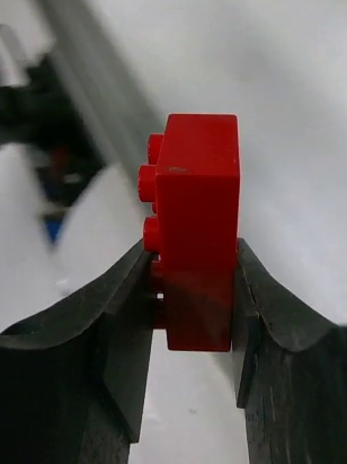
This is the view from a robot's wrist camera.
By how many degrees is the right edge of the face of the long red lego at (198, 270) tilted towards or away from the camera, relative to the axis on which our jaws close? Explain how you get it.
Normal (right, down, forward): [-0.12, 0.61, -0.78]
Line between the fingertips: [1.00, 0.01, -0.09]
Result: 3 degrees towards the camera

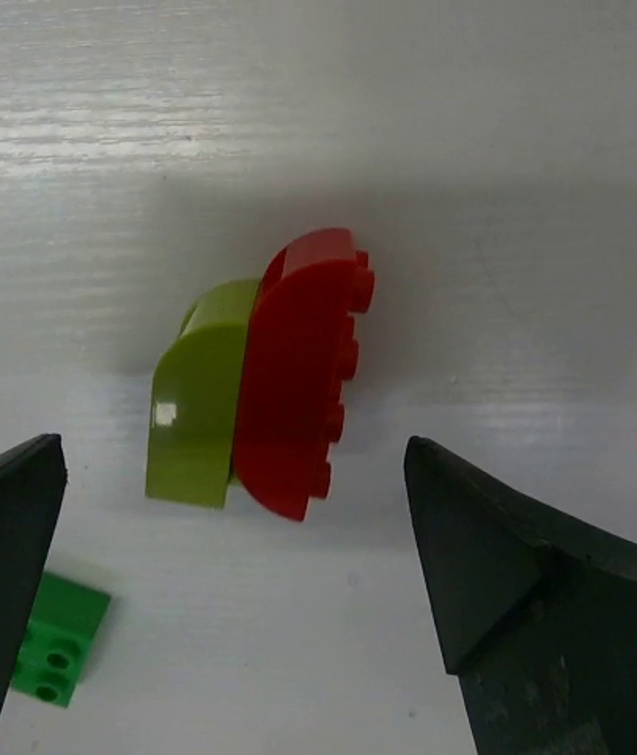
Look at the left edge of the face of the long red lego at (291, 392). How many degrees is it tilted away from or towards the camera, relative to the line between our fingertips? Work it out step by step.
Normal (right, down, forward): [0.02, 0.40, -0.92]
Line between the fingertips: [1.00, 0.00, 0.09]
Result: 4 degrees away from the camera

